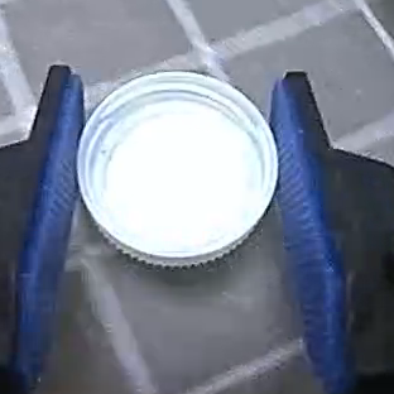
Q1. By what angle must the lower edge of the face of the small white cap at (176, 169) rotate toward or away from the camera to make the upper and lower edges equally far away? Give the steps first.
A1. Normal (right, down, forward): (0.02, -0.31, -0.95)
Result: Turn it away from the camera by 20°

